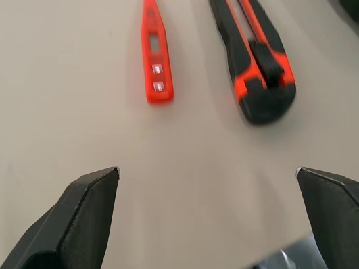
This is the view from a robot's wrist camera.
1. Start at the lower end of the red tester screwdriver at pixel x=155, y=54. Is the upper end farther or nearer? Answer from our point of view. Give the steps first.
Ends: upper x=149, y=0; lower x=160, y=103
Axis, lower to upper (right, down, forward): [-0.11, -0.90, 0.43]
Result: farther
